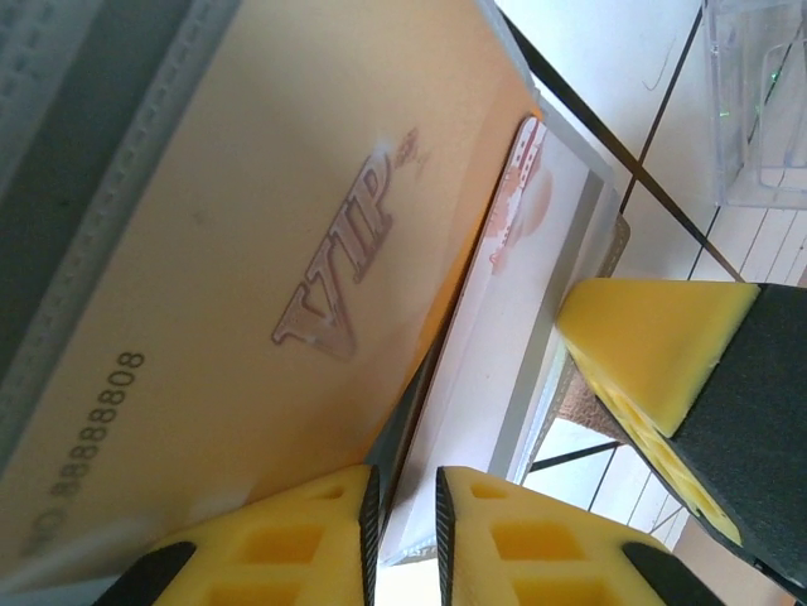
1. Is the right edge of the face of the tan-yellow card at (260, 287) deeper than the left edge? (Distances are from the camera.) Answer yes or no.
Yes
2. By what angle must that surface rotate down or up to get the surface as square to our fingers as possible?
Turn it 1 degree up
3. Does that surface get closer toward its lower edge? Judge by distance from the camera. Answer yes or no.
No
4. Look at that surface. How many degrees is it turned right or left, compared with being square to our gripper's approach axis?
42 degrees right
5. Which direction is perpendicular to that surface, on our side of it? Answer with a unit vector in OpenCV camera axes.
x=0.66, y=0.34, z=-0.67
